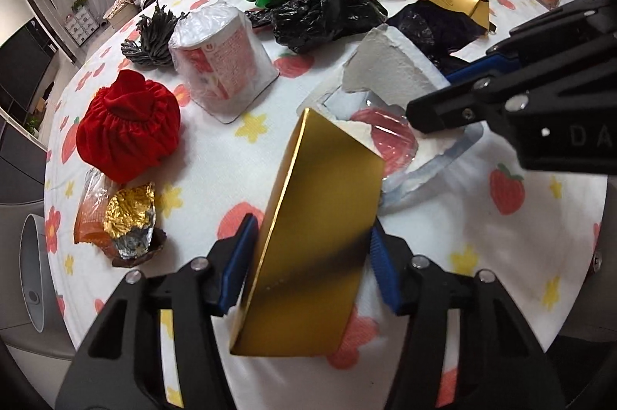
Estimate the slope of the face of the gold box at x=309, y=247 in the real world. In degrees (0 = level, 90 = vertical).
40 degrees
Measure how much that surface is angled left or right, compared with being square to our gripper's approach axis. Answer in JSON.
{"direction": "right", "degrees": 31}
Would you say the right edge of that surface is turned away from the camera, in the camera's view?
yes
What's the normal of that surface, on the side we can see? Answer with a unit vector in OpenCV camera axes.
[0.48, 0.03, -0.88]
